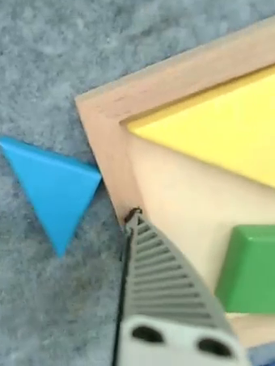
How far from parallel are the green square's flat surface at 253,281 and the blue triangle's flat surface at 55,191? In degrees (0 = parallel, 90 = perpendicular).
2 degrees

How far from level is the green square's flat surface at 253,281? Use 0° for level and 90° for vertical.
6 degrees

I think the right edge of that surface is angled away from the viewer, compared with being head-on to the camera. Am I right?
yes

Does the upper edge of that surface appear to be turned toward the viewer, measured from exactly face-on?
yes

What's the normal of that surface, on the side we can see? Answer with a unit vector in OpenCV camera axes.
[0.19, 0.42, -0.89]

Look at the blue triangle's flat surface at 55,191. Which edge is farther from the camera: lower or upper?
lower

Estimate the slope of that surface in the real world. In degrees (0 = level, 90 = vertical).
4 degrees

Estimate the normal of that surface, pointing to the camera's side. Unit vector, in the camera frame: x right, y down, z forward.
[0.22, 0.43, -0.88]

